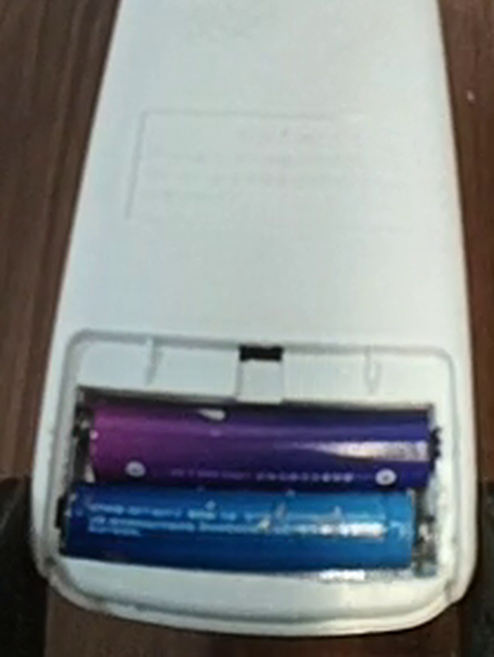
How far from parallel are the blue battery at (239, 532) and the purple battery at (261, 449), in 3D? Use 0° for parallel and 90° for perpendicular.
1°
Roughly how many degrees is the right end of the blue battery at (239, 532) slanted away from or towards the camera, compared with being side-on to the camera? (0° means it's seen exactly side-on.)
1° towards
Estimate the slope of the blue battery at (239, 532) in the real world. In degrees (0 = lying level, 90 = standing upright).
21°
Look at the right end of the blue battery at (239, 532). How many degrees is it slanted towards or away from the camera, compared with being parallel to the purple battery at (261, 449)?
1° away
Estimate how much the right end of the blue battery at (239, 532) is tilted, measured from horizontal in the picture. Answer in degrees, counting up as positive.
-2
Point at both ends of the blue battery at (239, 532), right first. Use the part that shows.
(415, 530) and (64, 520)
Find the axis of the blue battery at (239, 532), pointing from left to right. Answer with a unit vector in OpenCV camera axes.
[1.00, 0.02, -0.01]
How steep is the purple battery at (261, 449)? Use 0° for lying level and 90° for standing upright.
20°
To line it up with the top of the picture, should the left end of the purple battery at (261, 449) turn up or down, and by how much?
0°
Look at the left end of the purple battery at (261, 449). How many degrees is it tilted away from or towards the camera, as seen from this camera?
1° away
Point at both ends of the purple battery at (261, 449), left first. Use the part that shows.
(88, 443) and (433, 445)
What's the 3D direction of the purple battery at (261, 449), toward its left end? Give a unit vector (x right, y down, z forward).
[-1.00, -0.01, 0.03]
